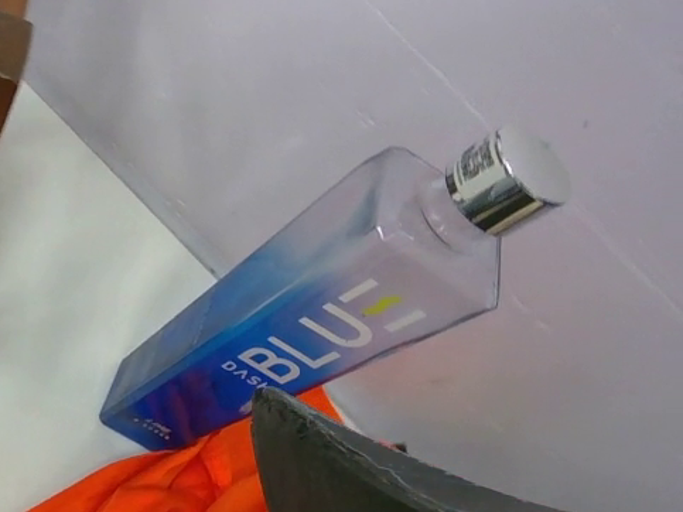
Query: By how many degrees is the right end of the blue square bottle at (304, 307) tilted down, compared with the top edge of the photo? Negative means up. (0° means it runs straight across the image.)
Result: -31
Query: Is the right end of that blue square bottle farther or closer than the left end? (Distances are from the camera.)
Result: closer
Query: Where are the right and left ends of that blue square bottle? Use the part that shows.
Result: (558, 156) and (104, 425)
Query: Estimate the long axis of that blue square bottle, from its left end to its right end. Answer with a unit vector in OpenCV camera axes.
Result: x=0.68, y=-0.46, z=-0.57
